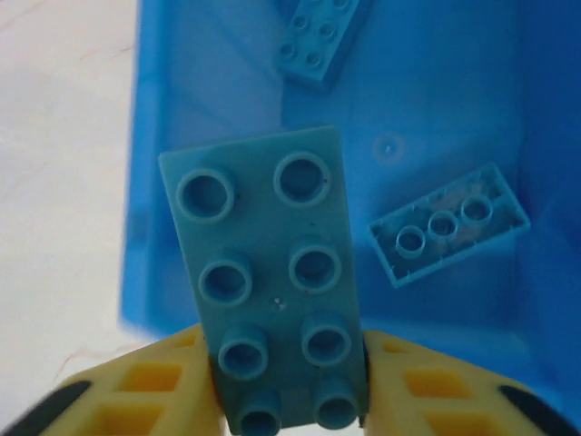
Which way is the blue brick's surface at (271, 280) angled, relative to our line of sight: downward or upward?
downward
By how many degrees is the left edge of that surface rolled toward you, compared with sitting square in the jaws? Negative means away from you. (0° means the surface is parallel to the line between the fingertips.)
1
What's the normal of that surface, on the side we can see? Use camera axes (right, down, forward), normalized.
[0.02, 0.24, -0.97]
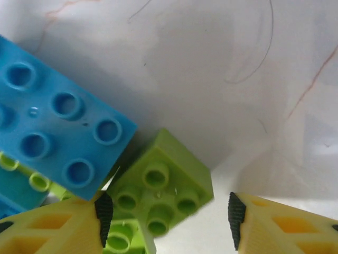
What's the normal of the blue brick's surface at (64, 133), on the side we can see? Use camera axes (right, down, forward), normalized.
[0.15, -0.02, -0.99]
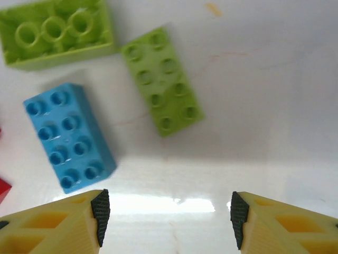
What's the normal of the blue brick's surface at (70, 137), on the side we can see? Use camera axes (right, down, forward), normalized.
[0.00, 0.09, -1.00]
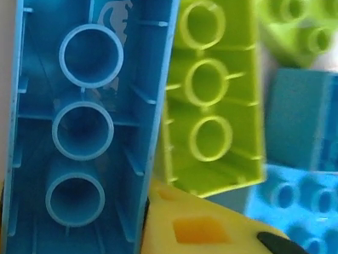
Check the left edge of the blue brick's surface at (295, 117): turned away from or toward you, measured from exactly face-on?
away from me
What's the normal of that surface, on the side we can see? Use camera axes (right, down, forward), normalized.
[-0.82, -0.06, -0.57]
